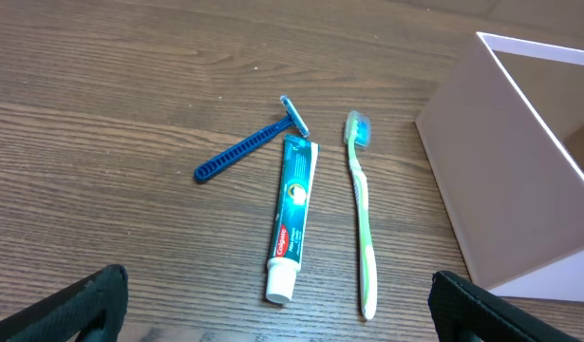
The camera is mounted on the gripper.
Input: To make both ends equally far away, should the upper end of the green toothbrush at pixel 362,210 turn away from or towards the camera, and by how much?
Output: turn it 35 degrees towards the camera
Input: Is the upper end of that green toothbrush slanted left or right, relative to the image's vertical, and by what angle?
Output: 6 degrees left
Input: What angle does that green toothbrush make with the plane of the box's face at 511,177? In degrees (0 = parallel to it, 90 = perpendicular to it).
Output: 3 degrees
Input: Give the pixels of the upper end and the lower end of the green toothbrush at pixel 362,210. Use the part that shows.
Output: 352,110 and 373,319
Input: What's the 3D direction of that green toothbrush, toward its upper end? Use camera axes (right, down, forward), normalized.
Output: [0.05, -0.78, 0.63]
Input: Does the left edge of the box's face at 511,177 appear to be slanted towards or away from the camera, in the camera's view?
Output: away from the camera
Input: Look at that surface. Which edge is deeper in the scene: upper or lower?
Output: the upper edge
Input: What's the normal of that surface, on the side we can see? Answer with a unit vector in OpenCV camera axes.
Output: [-0.98, -0.13, -0.15]
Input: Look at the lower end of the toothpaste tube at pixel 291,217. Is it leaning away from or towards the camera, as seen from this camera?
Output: towards the camera
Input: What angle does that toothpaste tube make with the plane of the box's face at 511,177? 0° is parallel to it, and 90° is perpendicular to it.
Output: 8 degrees
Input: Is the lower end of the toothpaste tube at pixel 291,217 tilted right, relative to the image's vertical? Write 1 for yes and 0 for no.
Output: 0
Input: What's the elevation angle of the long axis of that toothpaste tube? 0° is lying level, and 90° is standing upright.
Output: 3 degrees
